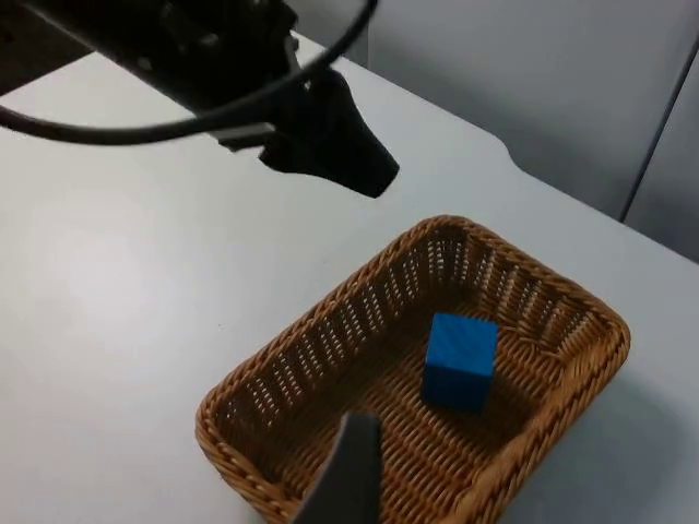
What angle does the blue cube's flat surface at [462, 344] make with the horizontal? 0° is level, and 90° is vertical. 1 degree
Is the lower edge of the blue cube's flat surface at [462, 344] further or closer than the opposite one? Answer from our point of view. closer
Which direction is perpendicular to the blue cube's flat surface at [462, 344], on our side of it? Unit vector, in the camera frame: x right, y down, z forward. (0.01, -0.68, -0.73)
